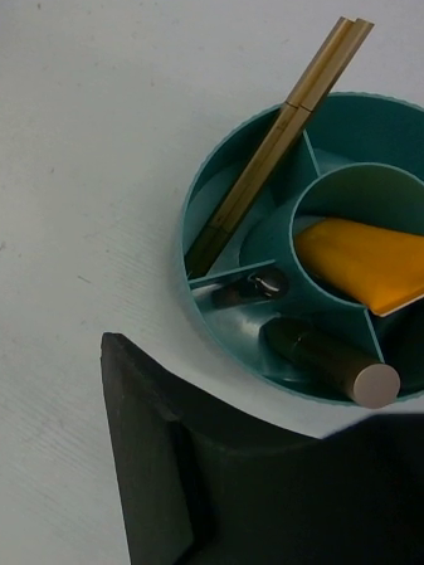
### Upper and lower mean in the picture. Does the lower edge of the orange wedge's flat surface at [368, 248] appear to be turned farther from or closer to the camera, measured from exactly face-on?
Closer.

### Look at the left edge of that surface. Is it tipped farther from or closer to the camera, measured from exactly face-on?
Farther.

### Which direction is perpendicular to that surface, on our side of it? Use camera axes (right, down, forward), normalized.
(-0.45, -0.75, -0.49)

